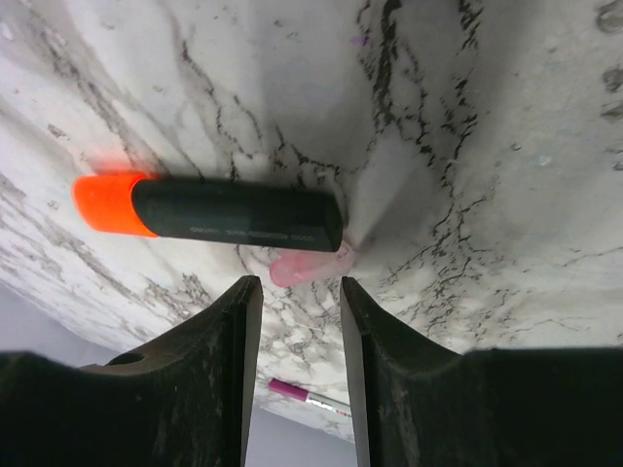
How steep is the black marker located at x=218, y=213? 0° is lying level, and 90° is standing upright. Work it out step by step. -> Ends: left x=71, y=196; right x=343, y=227
Axis, right to left (right, down, forward): [-0.94, -0.12, 0.32]
Up: [-0.32, 0.79, -0.52]
Result: 2°
